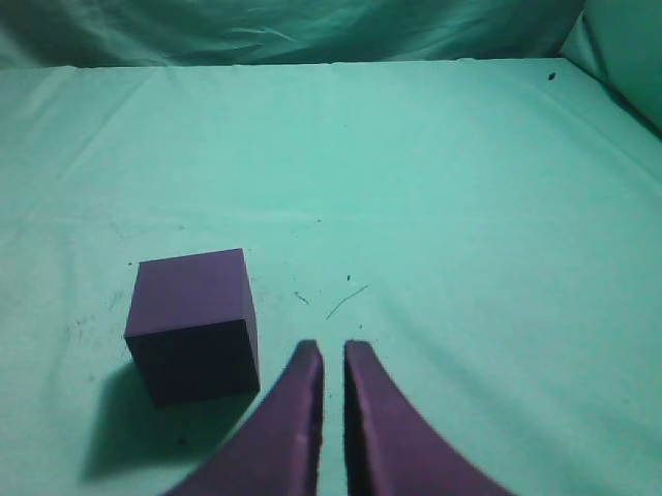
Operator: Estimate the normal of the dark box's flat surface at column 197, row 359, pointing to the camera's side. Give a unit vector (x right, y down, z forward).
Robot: [0.17, 0.63, -0.76]
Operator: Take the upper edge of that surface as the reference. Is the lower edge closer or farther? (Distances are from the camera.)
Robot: Farther
